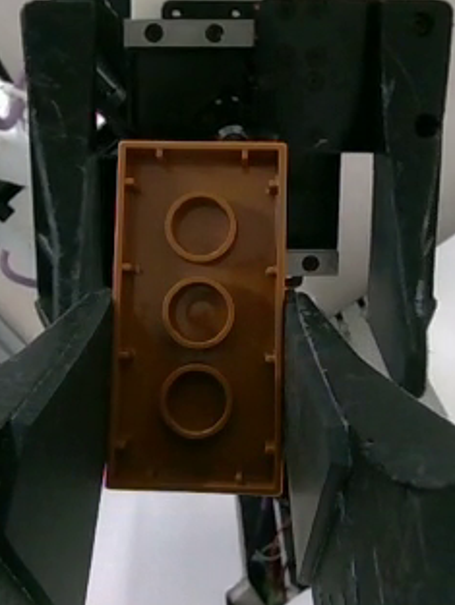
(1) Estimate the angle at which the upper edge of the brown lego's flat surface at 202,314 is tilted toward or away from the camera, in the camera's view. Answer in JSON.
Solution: {"direction": "away", "degrees": 7}
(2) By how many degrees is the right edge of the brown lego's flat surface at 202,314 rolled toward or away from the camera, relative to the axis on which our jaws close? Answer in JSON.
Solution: {"direction": "toward", "degrees": 1}
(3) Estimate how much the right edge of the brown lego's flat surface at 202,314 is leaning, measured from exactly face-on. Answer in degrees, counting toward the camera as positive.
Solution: 3
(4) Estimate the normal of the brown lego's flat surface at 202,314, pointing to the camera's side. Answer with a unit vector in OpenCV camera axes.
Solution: (-0.03, -0.13, -0.99)
